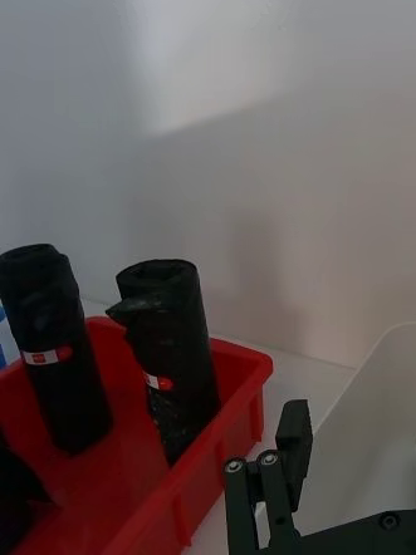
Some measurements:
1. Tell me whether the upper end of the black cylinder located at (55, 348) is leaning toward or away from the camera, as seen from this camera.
toward the camera
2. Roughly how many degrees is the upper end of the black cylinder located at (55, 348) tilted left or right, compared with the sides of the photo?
15 degrees left
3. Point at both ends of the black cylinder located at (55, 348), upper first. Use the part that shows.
(28, 245) and (83, 450)
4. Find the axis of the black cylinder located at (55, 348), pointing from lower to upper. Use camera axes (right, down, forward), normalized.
(-0.08, -0.87, -0.48)
